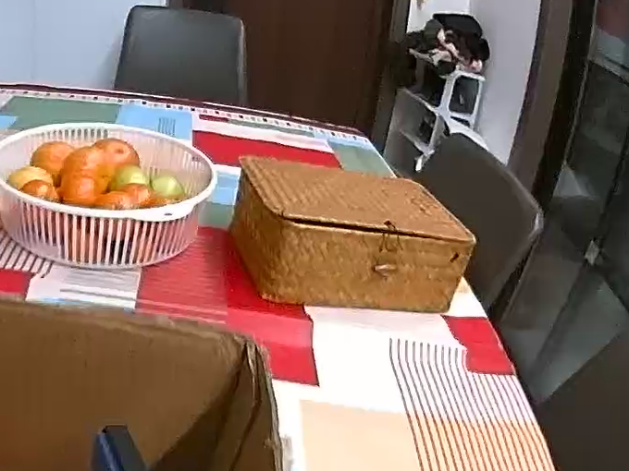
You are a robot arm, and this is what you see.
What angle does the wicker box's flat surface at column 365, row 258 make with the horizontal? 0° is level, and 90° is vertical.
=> 86 degrees.
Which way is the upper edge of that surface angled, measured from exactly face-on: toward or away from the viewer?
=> Toward the viewer.
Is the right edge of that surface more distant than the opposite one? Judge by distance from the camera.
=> Yes.
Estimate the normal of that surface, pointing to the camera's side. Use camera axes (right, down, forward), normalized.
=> x=0.34, y=0.44, z=-0.83
